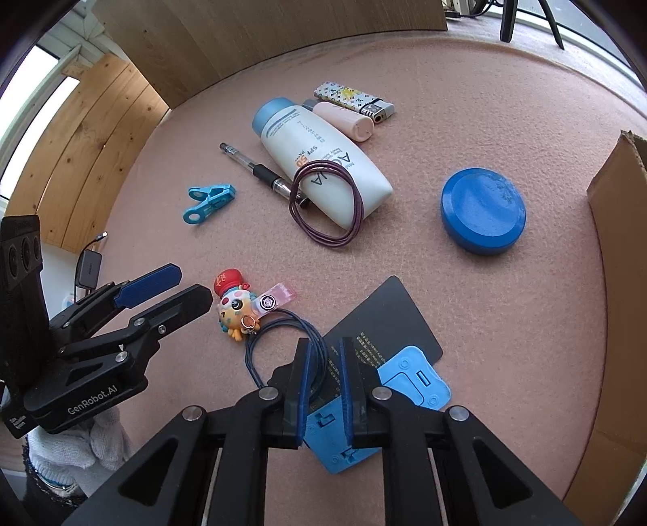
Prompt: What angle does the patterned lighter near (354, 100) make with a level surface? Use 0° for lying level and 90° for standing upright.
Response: 2 degrees

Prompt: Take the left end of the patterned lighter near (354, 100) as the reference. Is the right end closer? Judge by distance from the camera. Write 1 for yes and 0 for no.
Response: 1

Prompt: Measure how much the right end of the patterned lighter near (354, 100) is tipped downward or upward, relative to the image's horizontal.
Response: Downward by 21 degrees

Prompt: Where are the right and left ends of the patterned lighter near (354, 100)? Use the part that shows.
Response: (392, 116) and (315, 87)

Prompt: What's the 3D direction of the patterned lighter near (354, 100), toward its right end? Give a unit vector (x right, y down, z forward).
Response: [0.62, 0.66, -0.44]

